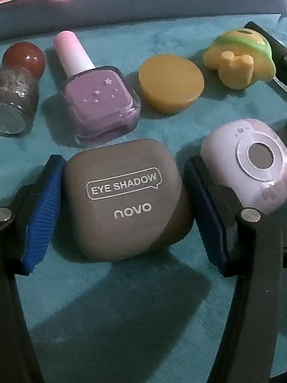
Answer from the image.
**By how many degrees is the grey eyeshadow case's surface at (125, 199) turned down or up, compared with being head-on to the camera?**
Up by 9 deg.

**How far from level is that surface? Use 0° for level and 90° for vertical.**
8 deg.

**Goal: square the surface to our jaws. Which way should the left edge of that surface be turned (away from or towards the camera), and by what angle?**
Turn it away from the camera by 1 deg.

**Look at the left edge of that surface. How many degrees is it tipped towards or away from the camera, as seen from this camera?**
Towards the camera by 2 deg.

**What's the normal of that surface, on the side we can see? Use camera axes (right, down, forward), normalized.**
[0.09, -0.19, -0.98]

